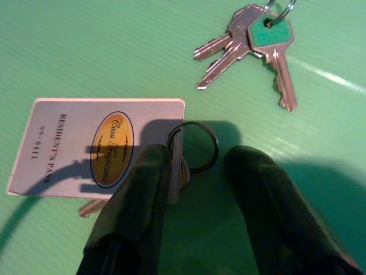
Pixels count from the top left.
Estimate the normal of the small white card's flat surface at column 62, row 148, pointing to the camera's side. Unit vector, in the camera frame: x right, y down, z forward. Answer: (-0.08, -0.38, -0.92)
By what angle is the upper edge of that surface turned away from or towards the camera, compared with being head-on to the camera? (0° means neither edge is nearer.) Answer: 23 degrees away
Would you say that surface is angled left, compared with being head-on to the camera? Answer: yep
